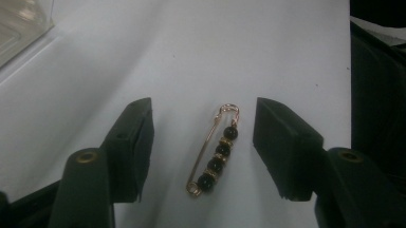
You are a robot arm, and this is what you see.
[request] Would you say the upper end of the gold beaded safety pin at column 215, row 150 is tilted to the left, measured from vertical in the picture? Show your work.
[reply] Ends: upper column 234, row 105; lower column 195, row 197
Result: no
